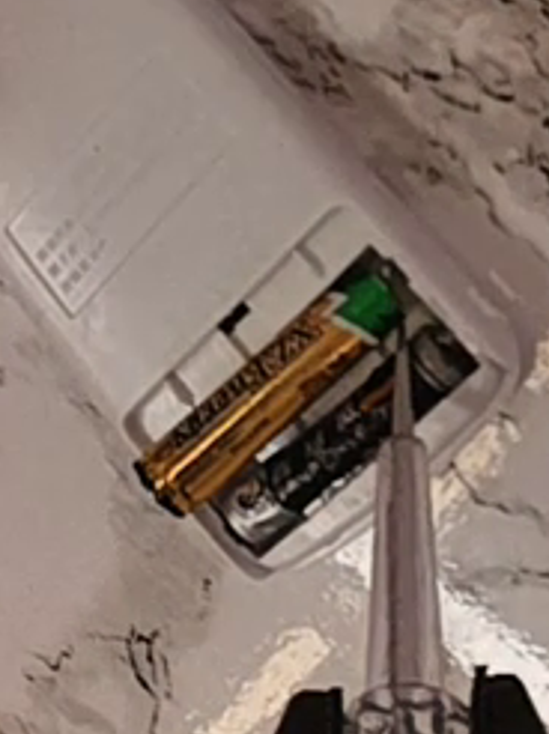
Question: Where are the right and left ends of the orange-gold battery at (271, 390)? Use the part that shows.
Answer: (384, 283) and (158, 497)

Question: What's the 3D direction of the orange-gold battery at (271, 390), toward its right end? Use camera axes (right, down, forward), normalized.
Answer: (0.70, -0.67, -0.24)

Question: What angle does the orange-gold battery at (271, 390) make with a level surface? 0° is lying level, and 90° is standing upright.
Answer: 10°

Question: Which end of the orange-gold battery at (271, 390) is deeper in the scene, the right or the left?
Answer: left

